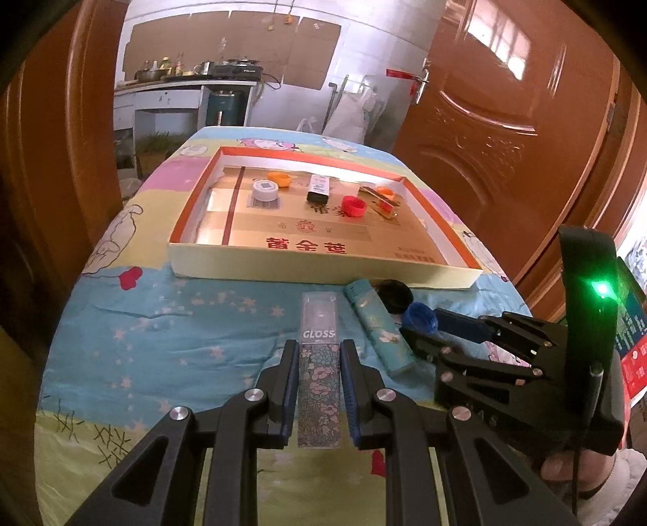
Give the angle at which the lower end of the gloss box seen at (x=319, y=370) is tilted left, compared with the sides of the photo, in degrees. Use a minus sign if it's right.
-1
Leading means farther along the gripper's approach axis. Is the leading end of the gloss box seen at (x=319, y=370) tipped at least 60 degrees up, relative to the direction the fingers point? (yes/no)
no
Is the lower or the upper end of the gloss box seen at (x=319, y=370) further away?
upper
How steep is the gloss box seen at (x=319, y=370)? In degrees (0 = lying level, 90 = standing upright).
8 degrees
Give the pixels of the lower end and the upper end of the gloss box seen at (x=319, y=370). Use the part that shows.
(x=320, y=448) and (x=317, y=291)
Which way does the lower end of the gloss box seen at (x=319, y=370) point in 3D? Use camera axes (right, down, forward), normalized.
[0.03, 0.77, -0.64]
